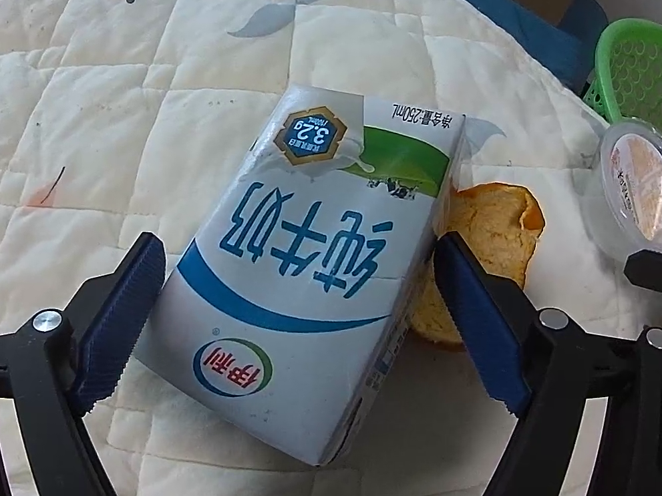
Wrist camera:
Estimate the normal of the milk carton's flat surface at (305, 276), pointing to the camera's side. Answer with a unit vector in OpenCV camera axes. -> (-0.17, -0.39, -0.90)
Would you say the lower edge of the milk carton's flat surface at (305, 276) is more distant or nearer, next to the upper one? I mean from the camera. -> nearer
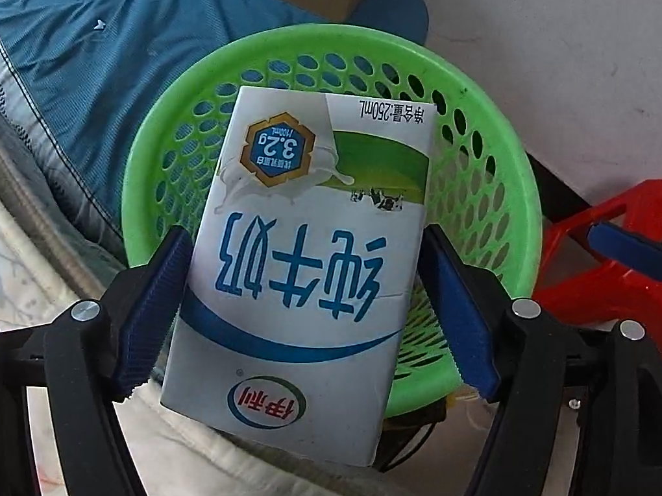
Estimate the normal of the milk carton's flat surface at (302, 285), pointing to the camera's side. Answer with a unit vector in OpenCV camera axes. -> (-0.08, -0.16, -0.98)
